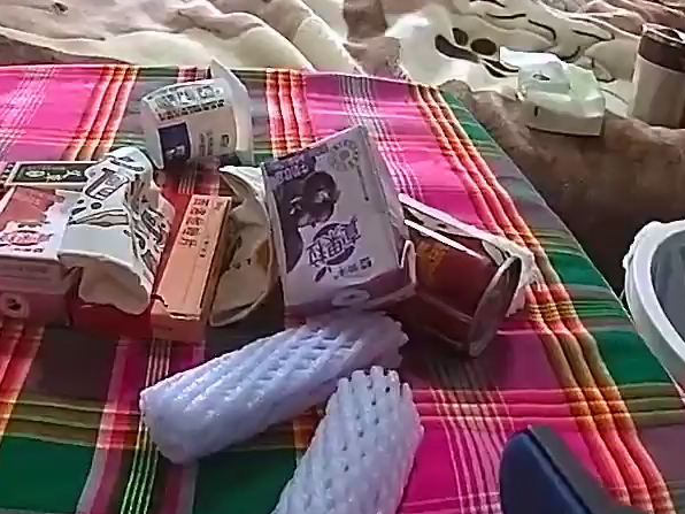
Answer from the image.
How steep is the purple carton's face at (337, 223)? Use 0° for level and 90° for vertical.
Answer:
45 deg
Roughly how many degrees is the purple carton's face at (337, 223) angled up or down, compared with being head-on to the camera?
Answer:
22 deg up
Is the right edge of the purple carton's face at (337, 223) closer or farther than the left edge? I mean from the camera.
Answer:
Closer
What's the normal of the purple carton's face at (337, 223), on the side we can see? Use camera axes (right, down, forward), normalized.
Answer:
(-0.30, -0.31, -0.90)
